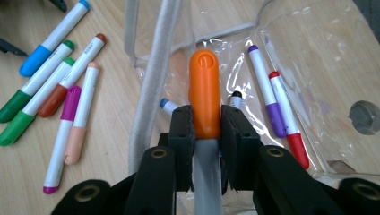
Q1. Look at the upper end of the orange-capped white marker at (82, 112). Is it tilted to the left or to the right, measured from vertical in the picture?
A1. Right.

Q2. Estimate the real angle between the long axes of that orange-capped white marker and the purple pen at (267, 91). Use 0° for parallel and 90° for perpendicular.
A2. 21 deg.

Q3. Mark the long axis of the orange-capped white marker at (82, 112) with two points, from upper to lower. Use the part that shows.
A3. (95, 62) and (70, 164)

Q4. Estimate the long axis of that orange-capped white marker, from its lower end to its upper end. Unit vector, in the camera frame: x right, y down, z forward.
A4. x=0.12, y=-0.97, z=0.21

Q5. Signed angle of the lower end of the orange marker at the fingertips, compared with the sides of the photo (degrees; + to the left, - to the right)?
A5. -3

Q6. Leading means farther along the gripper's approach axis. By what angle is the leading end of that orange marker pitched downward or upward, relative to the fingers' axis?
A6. Up by 59 deg.

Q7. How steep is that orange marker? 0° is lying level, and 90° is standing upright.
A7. 2 deg.

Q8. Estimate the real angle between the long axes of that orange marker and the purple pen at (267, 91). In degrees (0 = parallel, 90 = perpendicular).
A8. 12 deg.

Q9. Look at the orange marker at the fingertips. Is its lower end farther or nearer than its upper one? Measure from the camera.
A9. Nearer.

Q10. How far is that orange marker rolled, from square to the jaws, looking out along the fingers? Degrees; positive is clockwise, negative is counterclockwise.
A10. -3

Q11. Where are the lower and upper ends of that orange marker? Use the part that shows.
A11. (208, 137) and (203, 49)

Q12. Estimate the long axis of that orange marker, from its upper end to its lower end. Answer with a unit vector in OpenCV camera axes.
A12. x=0.03, y=0.97, z=-0.23

